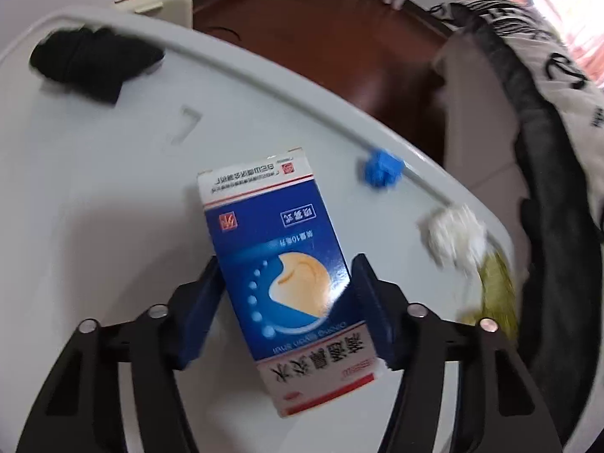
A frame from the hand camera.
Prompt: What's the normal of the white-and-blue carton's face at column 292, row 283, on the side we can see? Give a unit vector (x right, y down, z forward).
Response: [0.15, -0.18, -0.97]

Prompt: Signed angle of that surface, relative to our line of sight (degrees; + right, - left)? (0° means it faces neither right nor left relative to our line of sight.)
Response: 7

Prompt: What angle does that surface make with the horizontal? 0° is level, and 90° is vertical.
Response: 8 degrees

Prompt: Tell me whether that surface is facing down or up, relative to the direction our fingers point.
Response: up

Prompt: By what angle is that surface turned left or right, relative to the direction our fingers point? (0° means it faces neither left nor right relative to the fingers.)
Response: 7 degrees right

